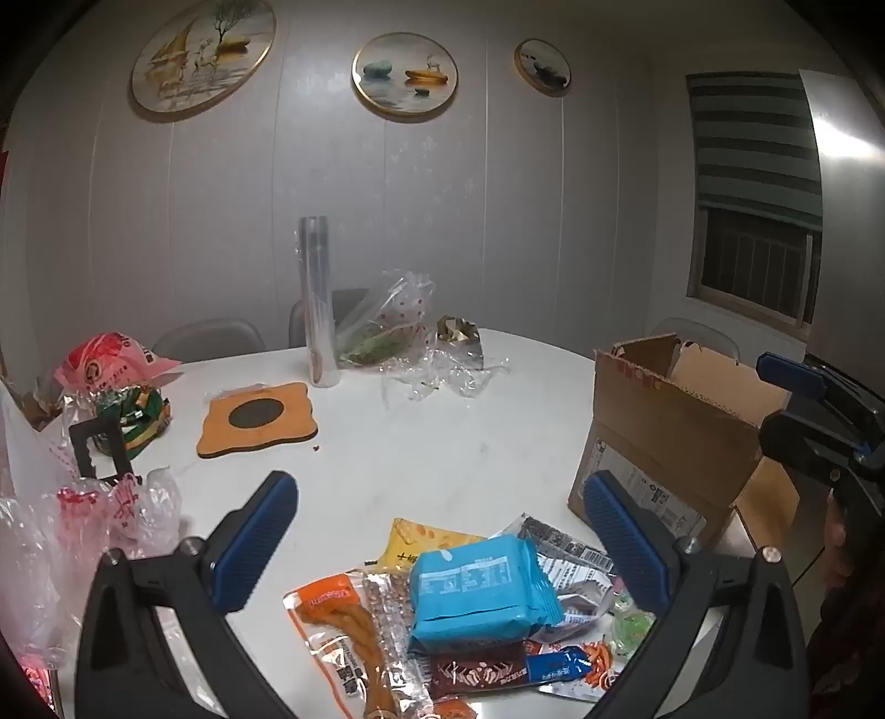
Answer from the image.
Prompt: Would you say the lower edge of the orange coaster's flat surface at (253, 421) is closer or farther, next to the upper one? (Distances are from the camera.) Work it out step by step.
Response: Normal (right, down, forward): x=0.03, y=-0.93, z=-0.37
Result: closer

